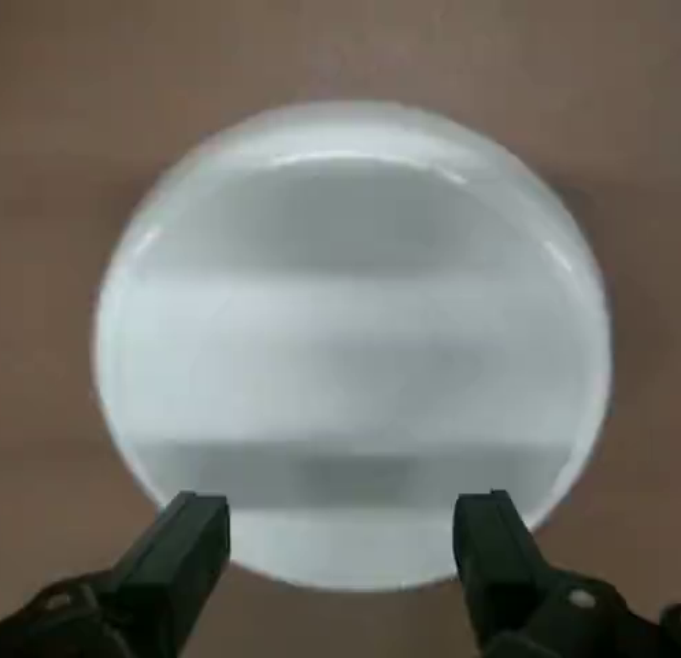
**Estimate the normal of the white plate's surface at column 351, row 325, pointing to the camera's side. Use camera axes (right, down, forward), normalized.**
[-0.10, 0.32, -0.94]

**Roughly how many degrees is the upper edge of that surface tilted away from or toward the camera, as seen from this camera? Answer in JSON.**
{"direction": "toward", "degrees": 18}

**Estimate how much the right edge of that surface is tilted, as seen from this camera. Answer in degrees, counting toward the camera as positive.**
5

